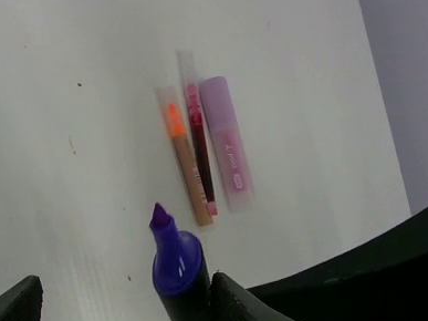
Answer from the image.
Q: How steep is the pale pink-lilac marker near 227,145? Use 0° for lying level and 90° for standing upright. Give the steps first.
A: Ends: upper 211,78; lower 243,209
Axis, lower to upper (right, down, forward): x=-0.25, y=-0.97, z=0.07
Up: x=0.75, y=-0.26, z=-0.61
Result: 1 degree
